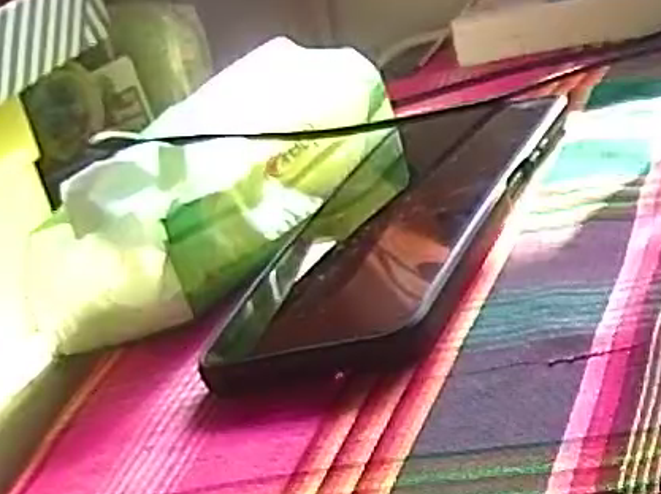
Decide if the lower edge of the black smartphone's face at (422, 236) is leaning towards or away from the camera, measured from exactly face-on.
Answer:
Towards the camera
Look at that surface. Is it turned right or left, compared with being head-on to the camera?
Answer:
Left
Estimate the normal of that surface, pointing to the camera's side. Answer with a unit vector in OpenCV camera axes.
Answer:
[-0.57, -0.79, -0.24]
